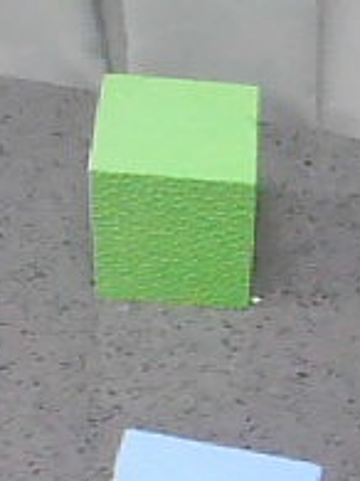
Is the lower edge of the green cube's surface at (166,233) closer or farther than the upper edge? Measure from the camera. Farther
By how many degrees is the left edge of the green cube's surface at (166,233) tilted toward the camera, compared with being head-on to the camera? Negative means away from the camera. -5
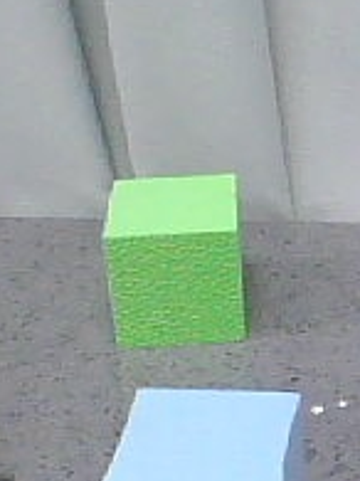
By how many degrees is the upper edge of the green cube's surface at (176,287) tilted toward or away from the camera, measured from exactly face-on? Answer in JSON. {"direction": "toward", "degrees": 31}
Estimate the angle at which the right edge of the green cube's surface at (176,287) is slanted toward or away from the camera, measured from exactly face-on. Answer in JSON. {"direction": "toward", "degrees": 1}
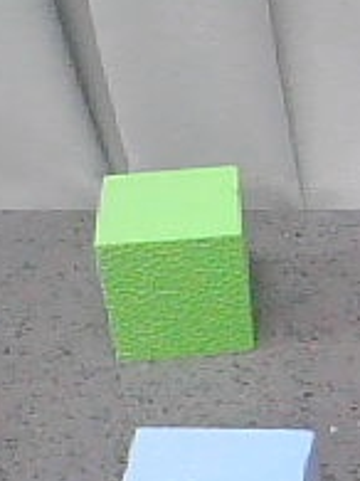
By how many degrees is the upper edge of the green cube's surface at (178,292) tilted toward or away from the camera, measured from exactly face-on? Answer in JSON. {"direction": "toward", "degrees": 33}
